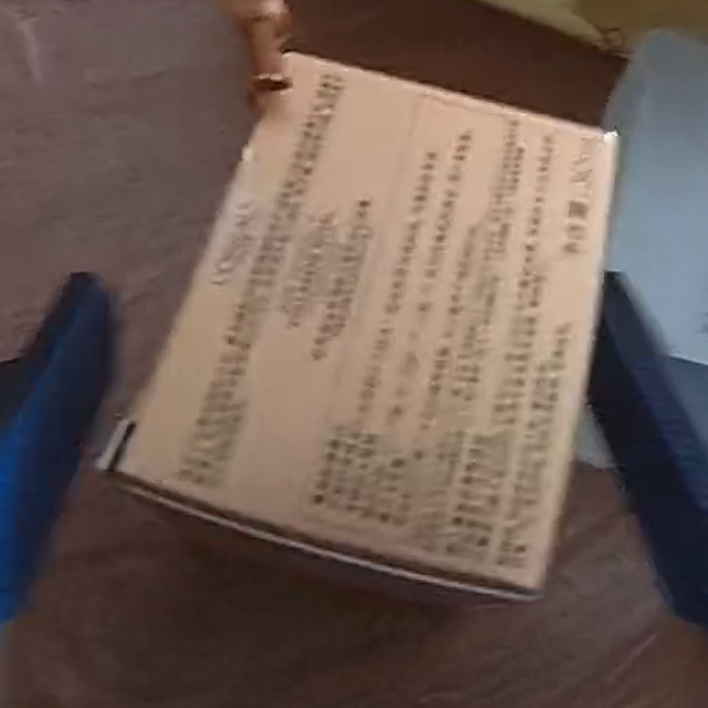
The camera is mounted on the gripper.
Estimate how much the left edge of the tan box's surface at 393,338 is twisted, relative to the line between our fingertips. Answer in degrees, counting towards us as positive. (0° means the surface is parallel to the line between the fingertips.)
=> 1
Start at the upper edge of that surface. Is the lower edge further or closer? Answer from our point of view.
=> closer
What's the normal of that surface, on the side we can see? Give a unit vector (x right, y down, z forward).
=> x=0.05, y=-0.35, z=-0.94
